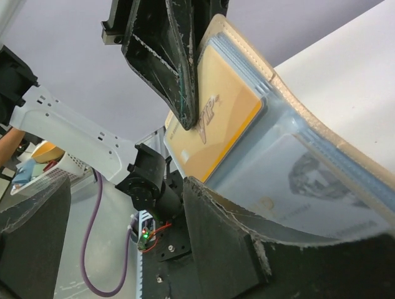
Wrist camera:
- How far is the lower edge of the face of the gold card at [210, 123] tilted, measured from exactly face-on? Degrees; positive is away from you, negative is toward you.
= 7
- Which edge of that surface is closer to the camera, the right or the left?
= the right edge
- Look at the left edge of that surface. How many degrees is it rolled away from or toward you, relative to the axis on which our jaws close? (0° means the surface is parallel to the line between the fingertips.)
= 66° away from me
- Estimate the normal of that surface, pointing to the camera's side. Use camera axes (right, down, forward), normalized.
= x=-0.79, y=0.12, z=-0.60
